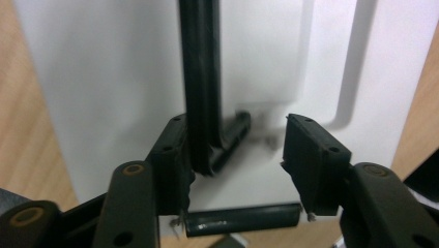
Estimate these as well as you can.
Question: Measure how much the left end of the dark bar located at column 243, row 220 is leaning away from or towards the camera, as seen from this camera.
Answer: Towards by 7 deg

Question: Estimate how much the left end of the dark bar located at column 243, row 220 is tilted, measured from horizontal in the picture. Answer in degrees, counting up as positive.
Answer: -7

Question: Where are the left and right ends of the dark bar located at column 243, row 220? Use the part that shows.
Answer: column 186, row 226 and column 302, row 213

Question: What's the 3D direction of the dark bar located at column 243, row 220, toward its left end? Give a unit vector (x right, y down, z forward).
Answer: x=-0.99, y=0.09, z=-0.06

